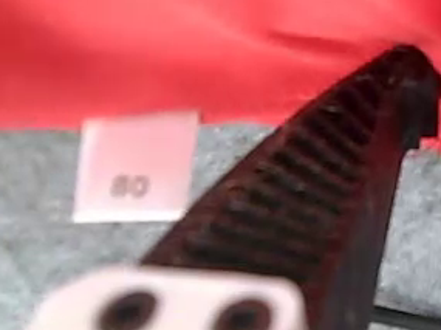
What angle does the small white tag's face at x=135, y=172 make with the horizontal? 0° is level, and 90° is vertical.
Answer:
36°.
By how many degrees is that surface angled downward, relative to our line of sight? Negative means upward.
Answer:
10
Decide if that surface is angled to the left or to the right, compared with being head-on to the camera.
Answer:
Left.
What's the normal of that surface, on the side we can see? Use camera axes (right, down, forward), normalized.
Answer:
(-0.21, 0.16, -0.96)
